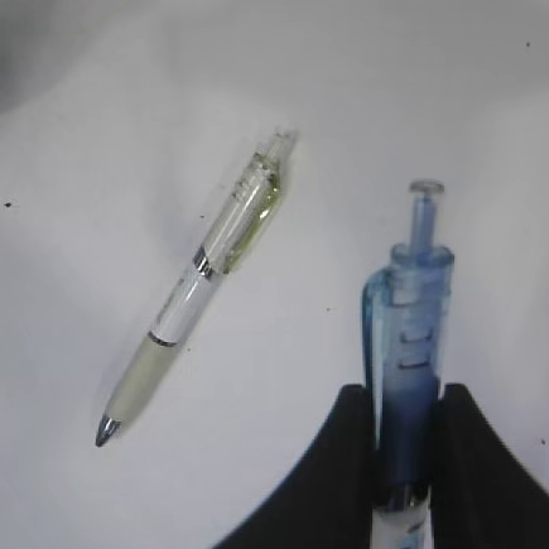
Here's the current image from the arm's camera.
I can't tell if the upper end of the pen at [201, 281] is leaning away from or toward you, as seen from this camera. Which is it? Toward me.
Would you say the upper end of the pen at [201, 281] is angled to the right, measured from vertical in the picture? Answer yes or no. Yes.
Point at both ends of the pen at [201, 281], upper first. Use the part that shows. [292, 133] and [99, 446]
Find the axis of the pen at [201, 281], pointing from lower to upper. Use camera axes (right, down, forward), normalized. x=0.51, y=-0.83, z=-0.22
